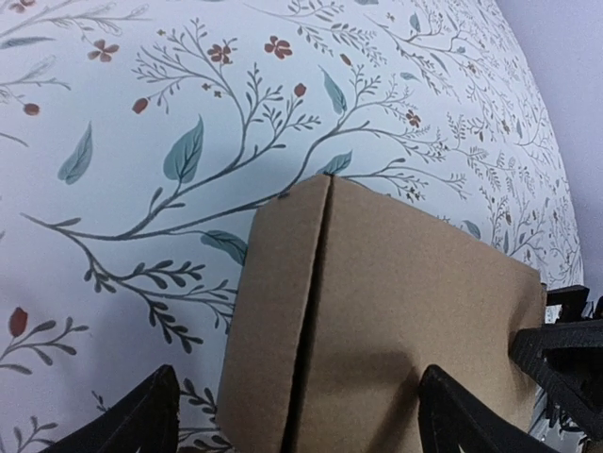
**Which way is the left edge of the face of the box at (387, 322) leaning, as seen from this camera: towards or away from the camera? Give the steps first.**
Normal (right, down, forward): (0.46, -0.17, -0.87)
Result: towards the camera

